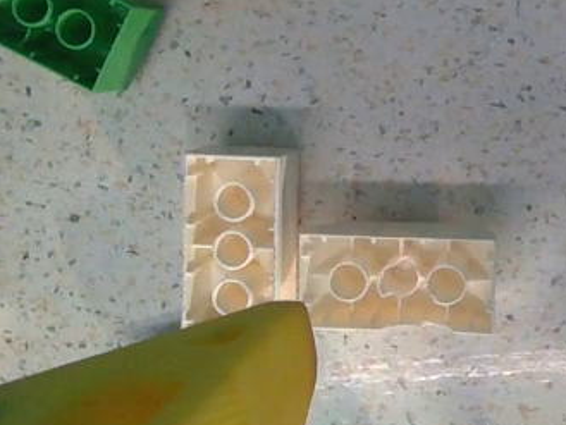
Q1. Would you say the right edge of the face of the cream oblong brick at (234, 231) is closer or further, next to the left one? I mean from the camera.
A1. closer

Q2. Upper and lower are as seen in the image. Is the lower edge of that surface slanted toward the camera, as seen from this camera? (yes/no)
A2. no

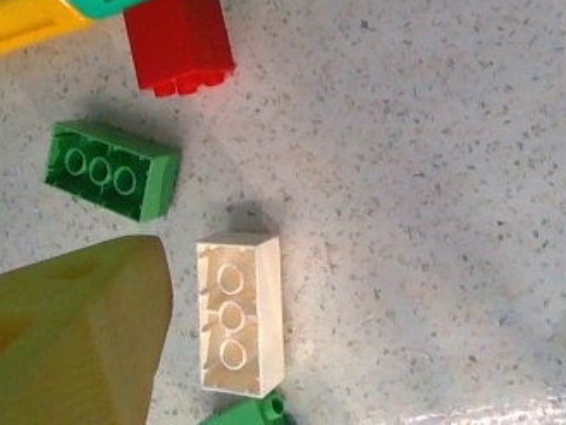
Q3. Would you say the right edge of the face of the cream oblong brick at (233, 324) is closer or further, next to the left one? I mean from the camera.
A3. closer

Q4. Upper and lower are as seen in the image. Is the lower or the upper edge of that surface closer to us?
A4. upper

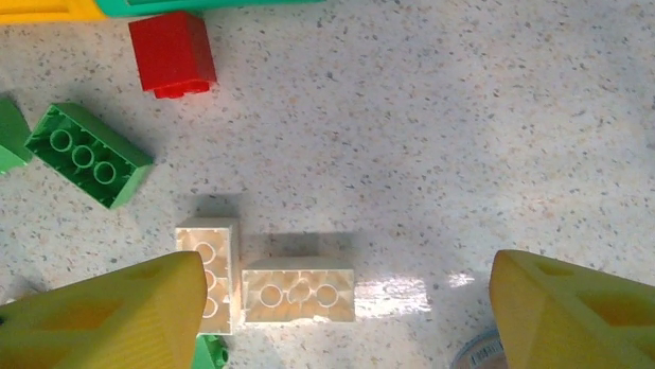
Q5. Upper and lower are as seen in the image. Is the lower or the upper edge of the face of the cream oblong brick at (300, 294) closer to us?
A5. upper

